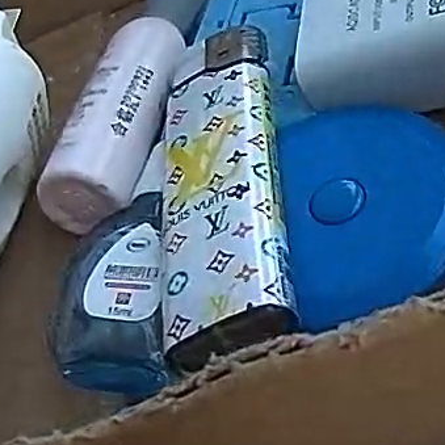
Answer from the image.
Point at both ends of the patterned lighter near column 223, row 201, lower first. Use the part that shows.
column 227, row 372 and column 228, row 30

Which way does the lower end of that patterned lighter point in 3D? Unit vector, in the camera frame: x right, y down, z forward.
x=0.01, y=0.70, z=-0.71

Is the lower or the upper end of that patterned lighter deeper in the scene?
the upper end

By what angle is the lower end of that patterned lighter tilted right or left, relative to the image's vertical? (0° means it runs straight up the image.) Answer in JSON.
{"direction": "none", "degrees": 0}

